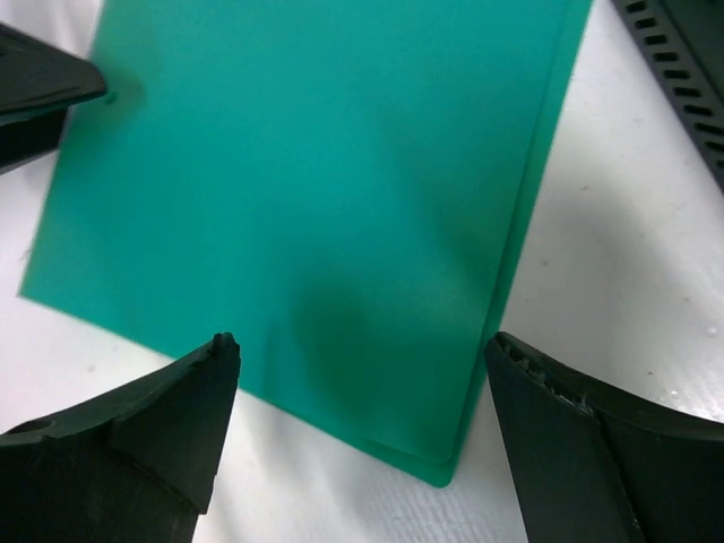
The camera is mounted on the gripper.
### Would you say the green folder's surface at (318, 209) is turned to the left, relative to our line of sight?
yes

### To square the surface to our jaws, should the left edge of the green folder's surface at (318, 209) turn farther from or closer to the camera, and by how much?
turn it 21° closer to the camera

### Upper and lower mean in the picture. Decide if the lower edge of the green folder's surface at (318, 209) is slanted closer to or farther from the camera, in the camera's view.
closer

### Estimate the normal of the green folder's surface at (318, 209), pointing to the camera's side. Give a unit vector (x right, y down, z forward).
(-0.37, -0.10, -0.92)

